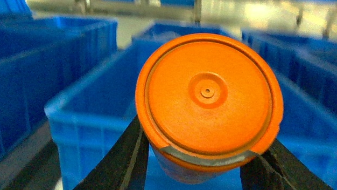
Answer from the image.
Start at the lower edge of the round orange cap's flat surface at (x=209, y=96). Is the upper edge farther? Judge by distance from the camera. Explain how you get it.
Normal (right, down, forward): x=-0.01, y=-0.16, z=-0.99
Result: yes
